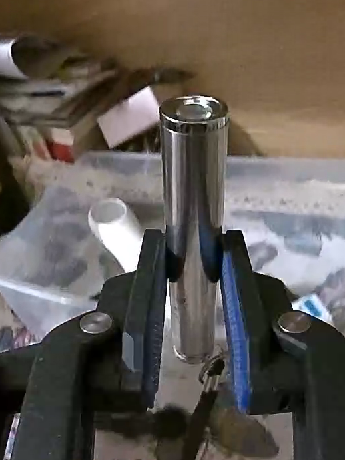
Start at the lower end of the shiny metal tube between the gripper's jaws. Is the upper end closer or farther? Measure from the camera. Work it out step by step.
Ends: upper (x=196, y=96); lower (x=194, y=363)
Axis, lower to upper (right, down, forward): x=-0.02, y=-0.84, z=-0.55
Result: closer

